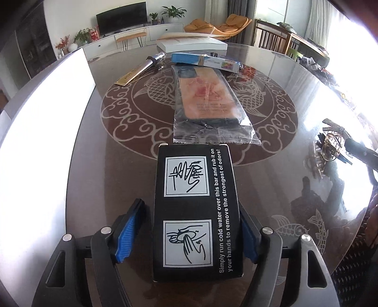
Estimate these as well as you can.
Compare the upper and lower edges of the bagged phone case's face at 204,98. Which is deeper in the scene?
Upper
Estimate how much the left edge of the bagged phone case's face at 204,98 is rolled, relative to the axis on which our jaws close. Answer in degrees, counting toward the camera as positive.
1
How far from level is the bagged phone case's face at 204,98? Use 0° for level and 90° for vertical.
2°
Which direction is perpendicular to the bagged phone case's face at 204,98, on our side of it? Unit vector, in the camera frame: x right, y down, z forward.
(0.05, -0.56, -0.83)
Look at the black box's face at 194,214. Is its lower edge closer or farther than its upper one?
Closer
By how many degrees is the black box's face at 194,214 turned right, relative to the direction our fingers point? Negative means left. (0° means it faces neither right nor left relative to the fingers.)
-1
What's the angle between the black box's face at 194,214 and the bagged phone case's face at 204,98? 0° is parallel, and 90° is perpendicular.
2°
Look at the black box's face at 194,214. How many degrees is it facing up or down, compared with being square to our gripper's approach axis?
43° up
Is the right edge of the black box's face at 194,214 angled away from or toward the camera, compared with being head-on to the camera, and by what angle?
3° away
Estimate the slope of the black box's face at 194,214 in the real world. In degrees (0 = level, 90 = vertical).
1°
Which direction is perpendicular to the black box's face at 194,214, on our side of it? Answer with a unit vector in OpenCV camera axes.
(0.02, -0.53, -0.85)
